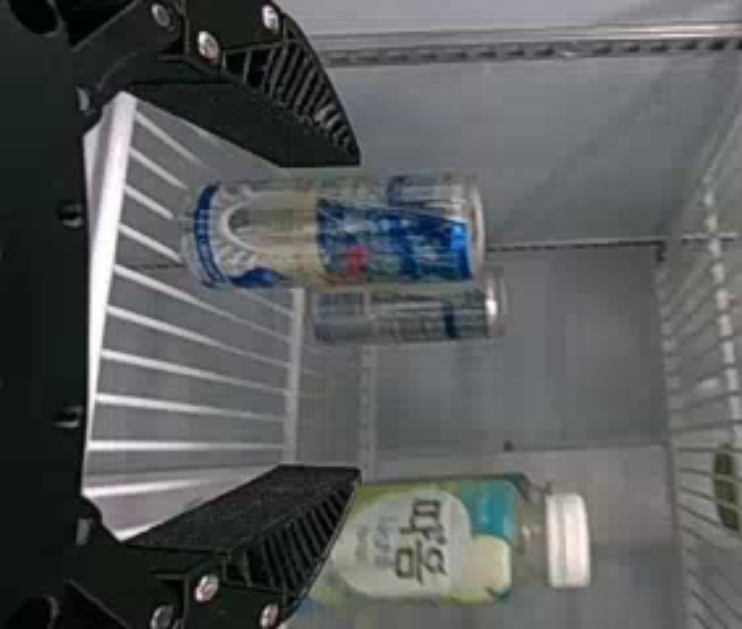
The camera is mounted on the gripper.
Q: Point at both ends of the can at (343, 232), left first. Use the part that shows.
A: (181, 240) and (482, 226)
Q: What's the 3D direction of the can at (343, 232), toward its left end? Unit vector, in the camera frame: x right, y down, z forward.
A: (-0.96, 0.05, 0.26)
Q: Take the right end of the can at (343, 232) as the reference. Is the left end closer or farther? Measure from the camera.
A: Farther
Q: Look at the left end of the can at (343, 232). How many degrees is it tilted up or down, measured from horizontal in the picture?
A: 3° down
